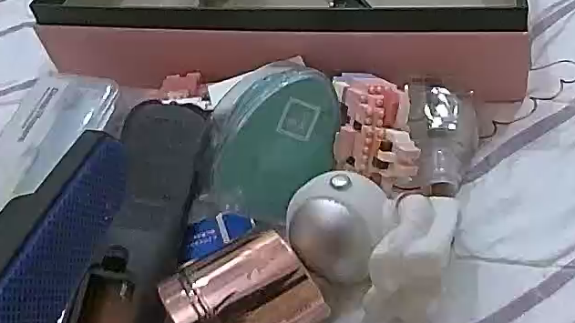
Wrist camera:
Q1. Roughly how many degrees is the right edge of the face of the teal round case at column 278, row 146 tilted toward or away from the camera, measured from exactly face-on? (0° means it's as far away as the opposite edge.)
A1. 16 deg away

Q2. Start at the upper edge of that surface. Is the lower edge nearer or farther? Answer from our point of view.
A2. farther

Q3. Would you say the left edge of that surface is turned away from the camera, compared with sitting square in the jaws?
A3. no

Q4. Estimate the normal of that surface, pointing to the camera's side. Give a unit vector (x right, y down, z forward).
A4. [0.27, 0.41, -0.87]

